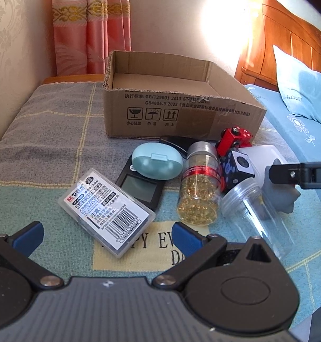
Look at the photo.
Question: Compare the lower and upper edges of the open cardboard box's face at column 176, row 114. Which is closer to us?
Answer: upper

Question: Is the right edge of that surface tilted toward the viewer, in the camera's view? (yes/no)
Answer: no

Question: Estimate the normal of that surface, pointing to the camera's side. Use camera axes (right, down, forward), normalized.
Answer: [0.15, 0.75, -0.65]

